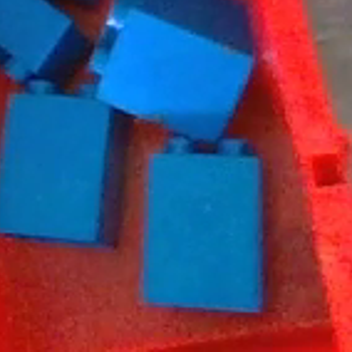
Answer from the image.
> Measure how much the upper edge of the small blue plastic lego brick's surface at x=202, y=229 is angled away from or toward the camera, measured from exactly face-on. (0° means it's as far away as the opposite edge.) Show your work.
Normal (right, down, forward): (-0.16, -0.13, -0.98)
Result: 5 degrees away
